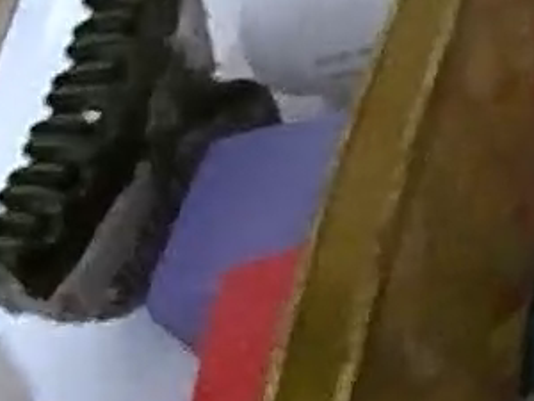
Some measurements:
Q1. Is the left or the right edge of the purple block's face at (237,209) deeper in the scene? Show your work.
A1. Normal (right, down, forward): x=-0.61, y=-0.57, z=-0.55
Result: Left

